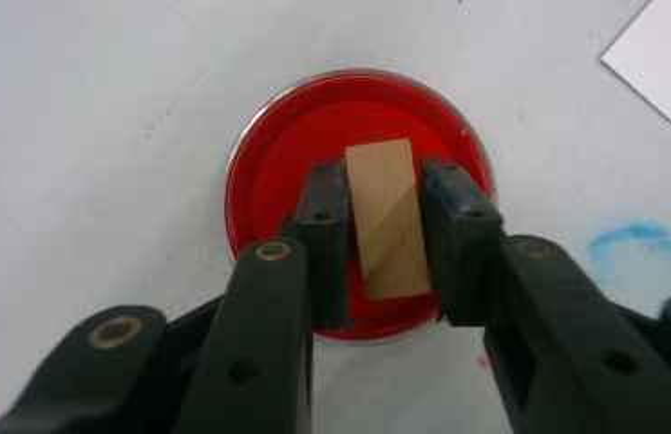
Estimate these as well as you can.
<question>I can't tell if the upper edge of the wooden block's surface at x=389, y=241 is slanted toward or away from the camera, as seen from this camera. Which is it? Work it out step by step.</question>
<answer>Normal (right, down, forward): x=-0.02, y=0.15, z=-0.99
Result: Toward the camera</answer>
